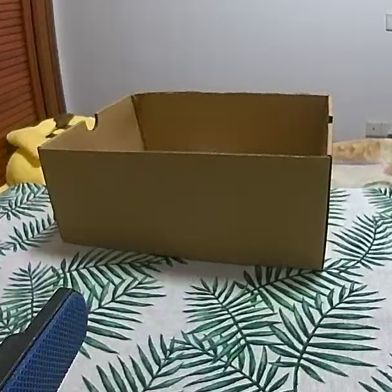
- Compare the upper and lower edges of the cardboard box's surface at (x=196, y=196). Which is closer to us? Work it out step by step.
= Normal (right, down, forward): (-0.29, 0.50, -0.81)
Result: The upper edge.
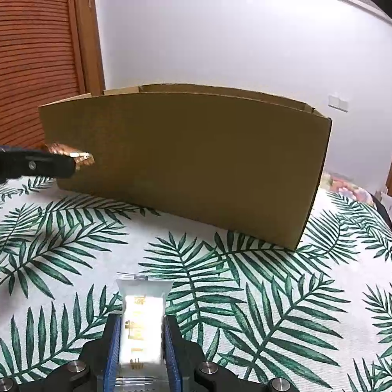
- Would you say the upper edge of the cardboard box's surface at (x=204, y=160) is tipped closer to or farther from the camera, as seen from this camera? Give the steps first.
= Normal (right, down, forward): (-0.35, 0.46, -0.81)
Result: Closer to the camera.
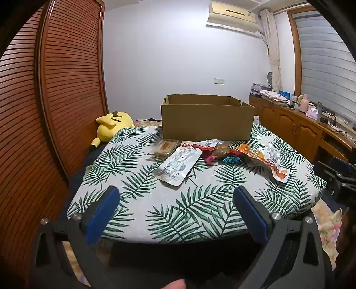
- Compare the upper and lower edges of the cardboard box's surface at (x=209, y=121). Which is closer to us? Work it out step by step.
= Normal (right, down, forward): (-0.01, 0.50, -0.86)
Result: The upper edge.
